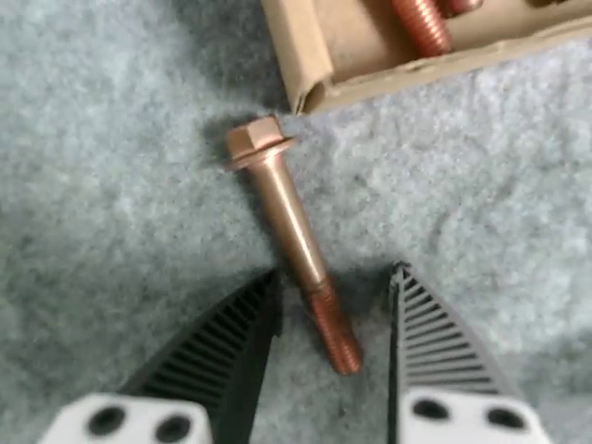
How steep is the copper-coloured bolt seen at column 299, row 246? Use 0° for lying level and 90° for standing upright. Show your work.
Ends: upper column 248, row 123; lower column 352, row 373
Axis, lower to upper (right, down, forward): x=-0.38, y=-0.91, z=-0.14
Up: x=0.06, y=0.07, z=-1.00
Result: 3°
